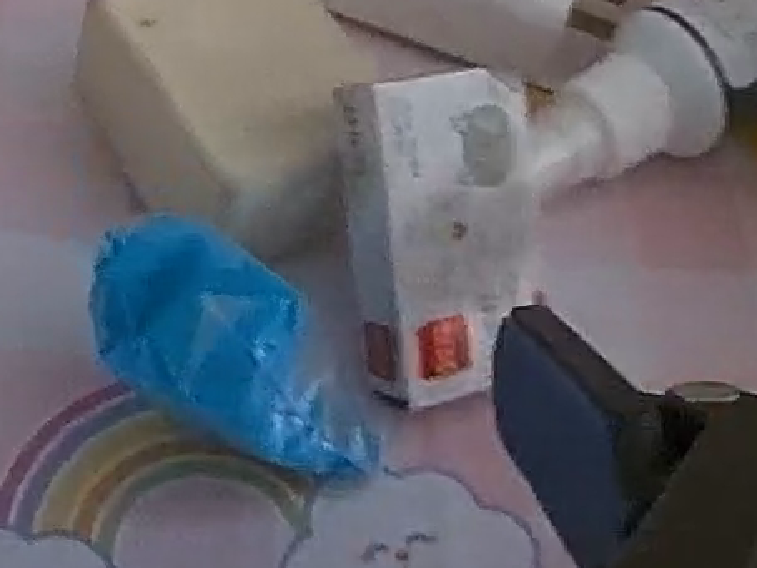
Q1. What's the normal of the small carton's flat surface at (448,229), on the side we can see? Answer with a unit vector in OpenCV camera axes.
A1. [0.46, 0.10, -0.88]

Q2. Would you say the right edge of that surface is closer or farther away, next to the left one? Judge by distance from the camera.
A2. farther away

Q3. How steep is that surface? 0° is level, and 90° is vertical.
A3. 38 degrees

